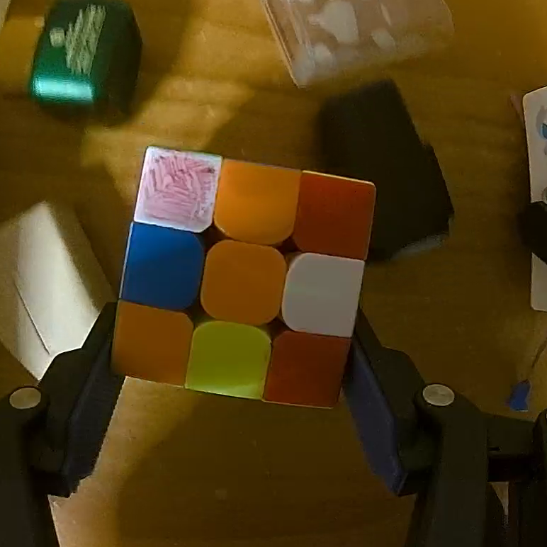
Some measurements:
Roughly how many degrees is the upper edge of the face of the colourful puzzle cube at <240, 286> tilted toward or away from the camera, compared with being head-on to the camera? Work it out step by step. Normal (right, down, forward): (0.09, 0.08, -0.99)
Result: 7 degrees toward
